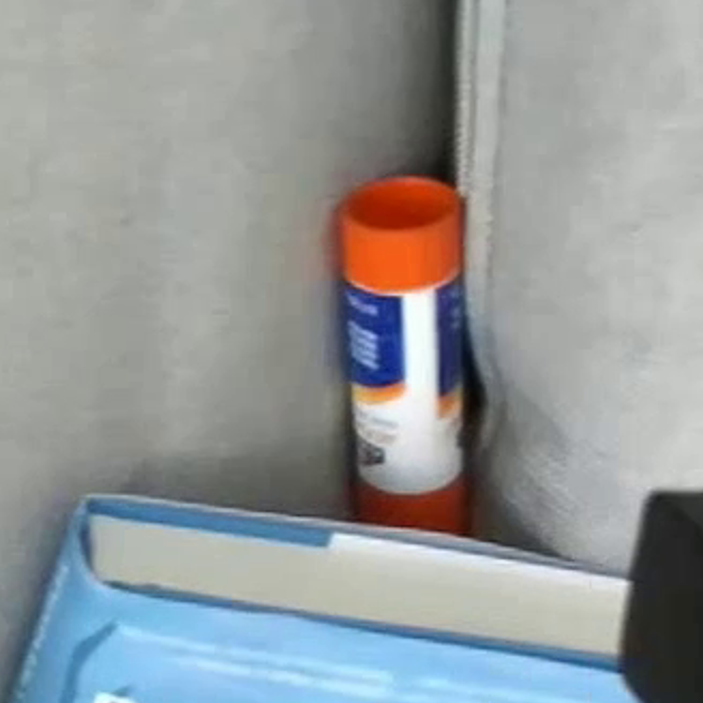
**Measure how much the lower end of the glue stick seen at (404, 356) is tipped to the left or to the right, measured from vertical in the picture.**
3° right

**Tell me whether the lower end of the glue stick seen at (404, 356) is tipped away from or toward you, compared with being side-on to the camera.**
away

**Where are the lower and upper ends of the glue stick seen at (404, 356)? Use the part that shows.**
(412, 533) and (396, 179)

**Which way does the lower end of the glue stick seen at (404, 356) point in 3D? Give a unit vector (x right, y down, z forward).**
[0.05, 0.85, 0.53]

